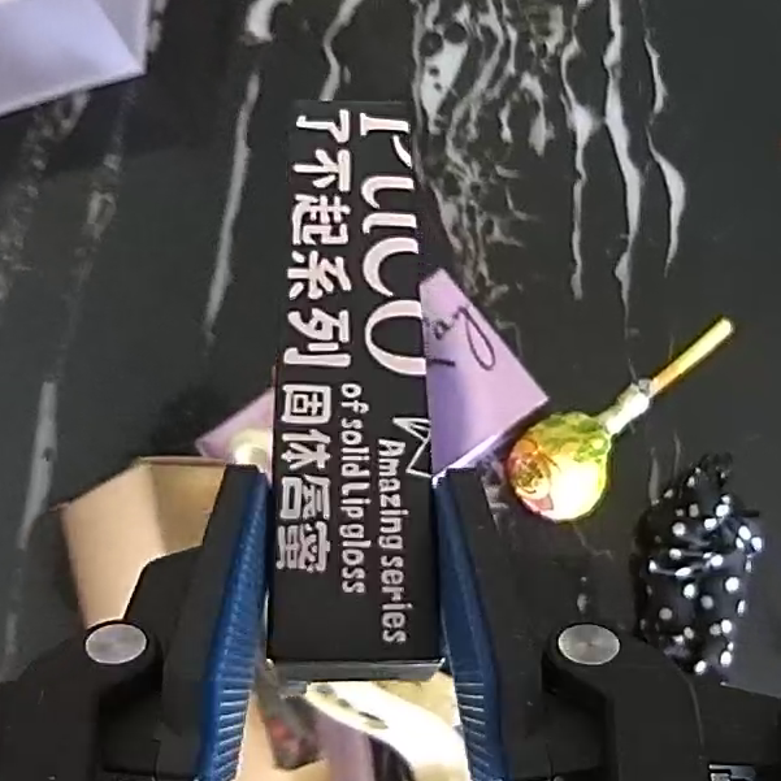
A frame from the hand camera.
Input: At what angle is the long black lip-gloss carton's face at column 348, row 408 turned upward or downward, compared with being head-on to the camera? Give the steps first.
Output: Normal (right, down, forward): x=0.02, y=-0.46, z=-0.89
Result: 26 deg up
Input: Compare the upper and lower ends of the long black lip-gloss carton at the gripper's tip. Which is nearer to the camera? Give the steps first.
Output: Ends: lower column 351, row 682; upper column 350, row 102
Axis, upper to lower (right, down, forward): x=0.03, y=0.89, z=-0.46
Result: Lower
